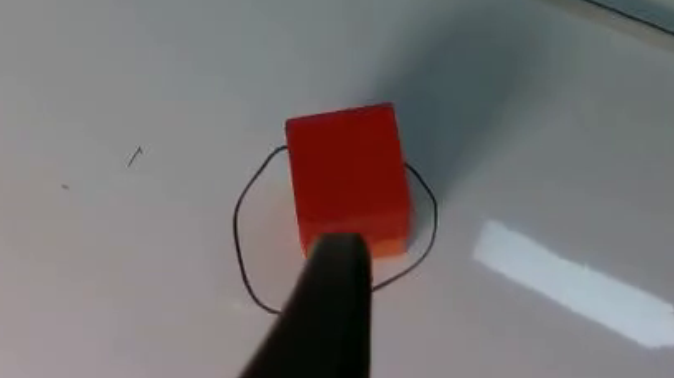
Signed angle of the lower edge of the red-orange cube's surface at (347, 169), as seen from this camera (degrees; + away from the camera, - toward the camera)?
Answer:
-12
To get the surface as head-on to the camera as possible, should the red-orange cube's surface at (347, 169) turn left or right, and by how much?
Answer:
turn it 2° right
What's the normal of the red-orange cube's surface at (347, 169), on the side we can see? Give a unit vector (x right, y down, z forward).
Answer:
[-0.04, -0.20, -0.98]
